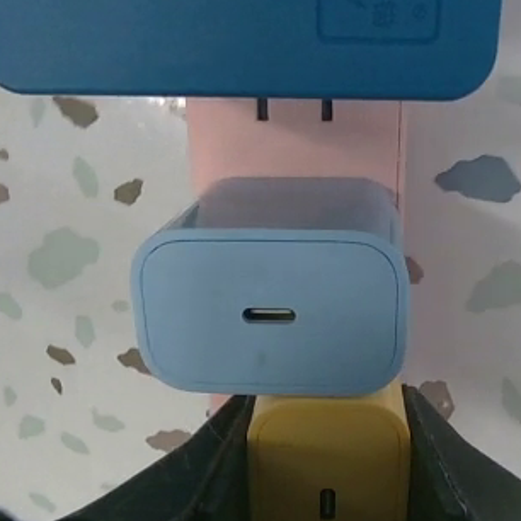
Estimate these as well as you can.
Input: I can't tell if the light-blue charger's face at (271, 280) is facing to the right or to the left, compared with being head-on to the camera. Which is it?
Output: left
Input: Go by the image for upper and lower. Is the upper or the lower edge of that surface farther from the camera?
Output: lower
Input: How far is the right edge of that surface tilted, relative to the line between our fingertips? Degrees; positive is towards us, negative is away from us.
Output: 4
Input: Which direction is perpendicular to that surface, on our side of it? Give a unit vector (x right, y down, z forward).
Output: x=-0.17, y=0.30, z=-0.94
